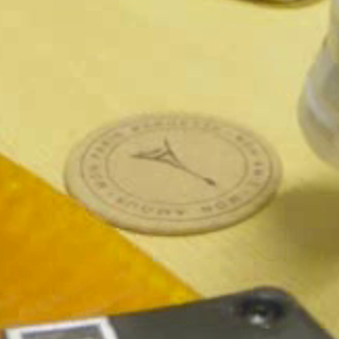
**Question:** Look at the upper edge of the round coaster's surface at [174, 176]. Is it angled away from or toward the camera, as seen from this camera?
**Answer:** away from the camera

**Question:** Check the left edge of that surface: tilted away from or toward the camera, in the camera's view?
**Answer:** toward the camera

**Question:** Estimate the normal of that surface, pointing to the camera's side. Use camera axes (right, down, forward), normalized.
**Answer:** (0.12, -0.76, -0.64)

